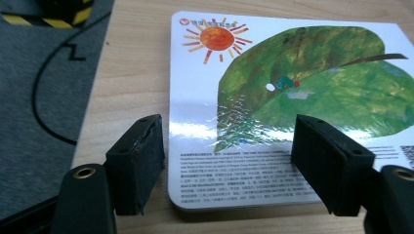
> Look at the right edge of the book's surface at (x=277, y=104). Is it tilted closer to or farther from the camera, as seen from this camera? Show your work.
Normal (right, down, forward): x=0.10, y=-0.46, z=-0.88
Result: Farther.
